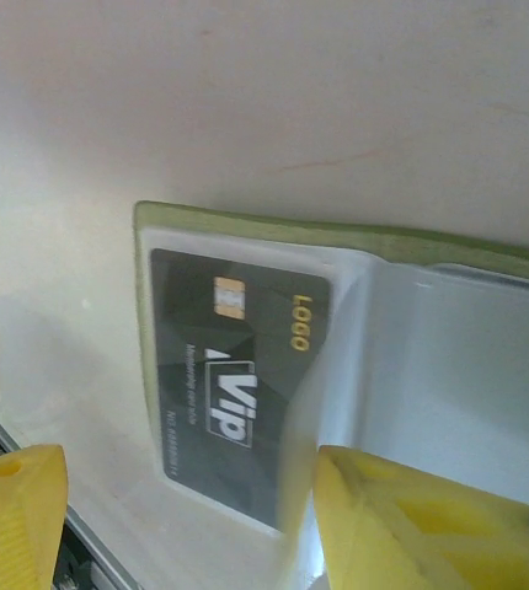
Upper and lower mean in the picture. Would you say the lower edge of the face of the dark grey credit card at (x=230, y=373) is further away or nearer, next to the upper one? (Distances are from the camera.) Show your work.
Normal (right, down, forward): [-0.46, 0.31, -0.83]
Result: further away
